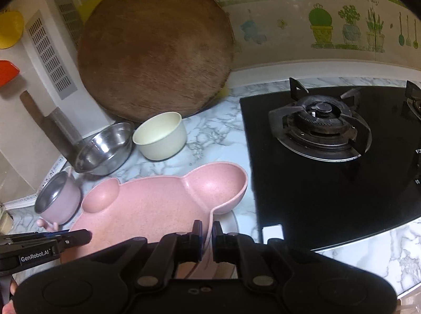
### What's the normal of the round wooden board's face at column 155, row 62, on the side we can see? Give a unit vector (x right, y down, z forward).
(0.04, 0.68, -0.73)

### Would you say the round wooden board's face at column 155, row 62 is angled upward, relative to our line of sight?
nope

